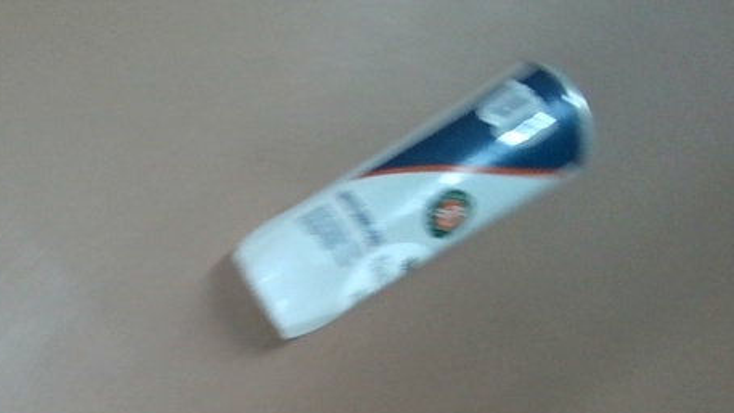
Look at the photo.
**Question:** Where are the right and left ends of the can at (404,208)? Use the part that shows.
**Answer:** (582,95) and (258,301)

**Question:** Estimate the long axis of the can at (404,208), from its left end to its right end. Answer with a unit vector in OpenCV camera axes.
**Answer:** x=0.83, y=-0.51, z=0.23

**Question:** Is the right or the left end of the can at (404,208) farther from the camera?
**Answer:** The right end.

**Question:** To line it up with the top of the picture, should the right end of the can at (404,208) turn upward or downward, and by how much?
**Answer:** Turn it 32° downward.

